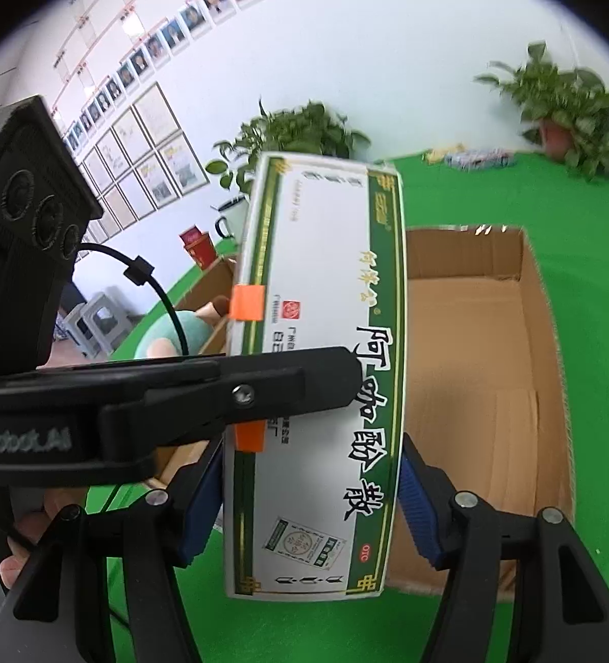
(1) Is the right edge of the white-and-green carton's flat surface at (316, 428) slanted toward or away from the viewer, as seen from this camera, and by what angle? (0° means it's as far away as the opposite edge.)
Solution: 8° away
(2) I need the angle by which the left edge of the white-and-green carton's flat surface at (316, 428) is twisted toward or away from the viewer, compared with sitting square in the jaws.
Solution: 6° toward
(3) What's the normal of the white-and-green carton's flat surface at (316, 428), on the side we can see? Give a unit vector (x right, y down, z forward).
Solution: (0.09, -0.20, -0.97)
